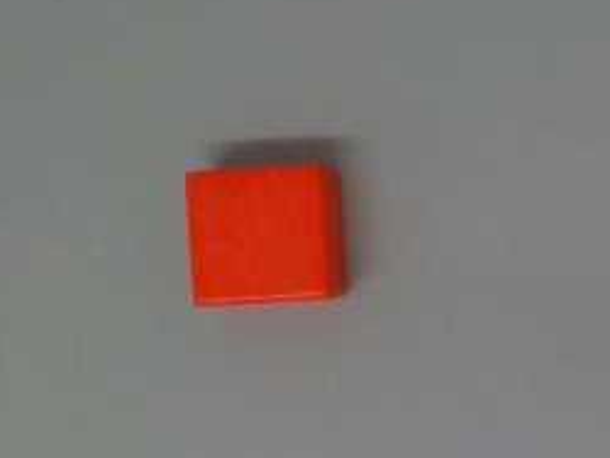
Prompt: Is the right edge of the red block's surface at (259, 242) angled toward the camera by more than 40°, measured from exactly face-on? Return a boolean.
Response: false

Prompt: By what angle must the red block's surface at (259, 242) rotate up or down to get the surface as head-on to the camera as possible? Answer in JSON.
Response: {"turn": "down", "degrees": 1}

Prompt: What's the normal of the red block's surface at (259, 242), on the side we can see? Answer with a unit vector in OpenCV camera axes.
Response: [-0.25, -0.03, -0.97]

